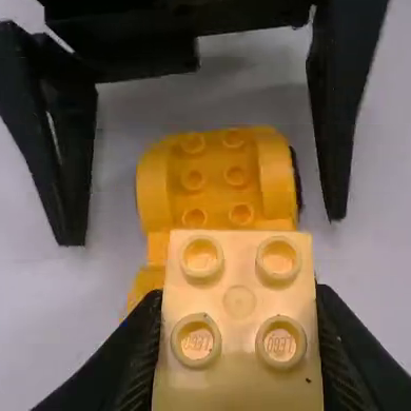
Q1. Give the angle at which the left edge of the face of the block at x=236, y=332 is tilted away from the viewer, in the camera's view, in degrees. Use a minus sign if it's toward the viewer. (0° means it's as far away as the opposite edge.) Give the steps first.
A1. Normal (right, down, forward): x=-0.07, y=-0.38, z=-0.92
Result: 0

